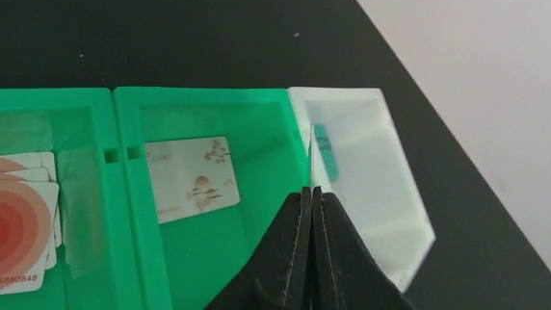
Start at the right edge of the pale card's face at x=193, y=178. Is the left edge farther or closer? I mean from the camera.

closer

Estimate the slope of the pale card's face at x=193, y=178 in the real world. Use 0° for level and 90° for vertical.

2°

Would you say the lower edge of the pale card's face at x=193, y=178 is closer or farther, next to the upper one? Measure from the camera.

closer

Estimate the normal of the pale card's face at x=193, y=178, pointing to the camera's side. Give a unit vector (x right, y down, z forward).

[0.60, -0.27, -0.75]

